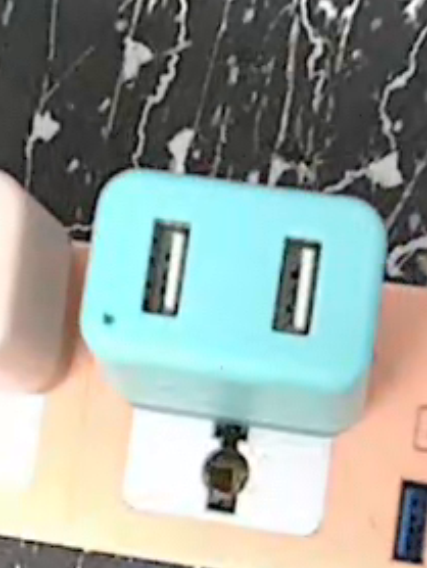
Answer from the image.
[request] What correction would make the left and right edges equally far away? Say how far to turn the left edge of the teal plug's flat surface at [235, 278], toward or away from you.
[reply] turn it 4 degrees toward me
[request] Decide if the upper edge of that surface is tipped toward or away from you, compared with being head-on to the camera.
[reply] away from me
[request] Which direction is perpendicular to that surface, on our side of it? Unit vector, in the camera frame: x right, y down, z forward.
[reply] (-0.09, -0.21, -0.97)
